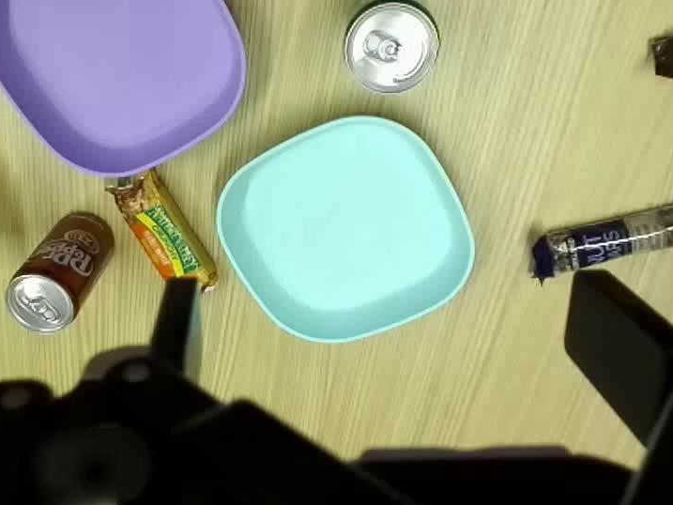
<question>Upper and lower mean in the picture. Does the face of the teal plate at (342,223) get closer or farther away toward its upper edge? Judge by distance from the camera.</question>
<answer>Closer.</answer>
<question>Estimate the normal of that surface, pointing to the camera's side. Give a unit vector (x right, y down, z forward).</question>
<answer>(-0.02, 0.49, -0.87)</answer>
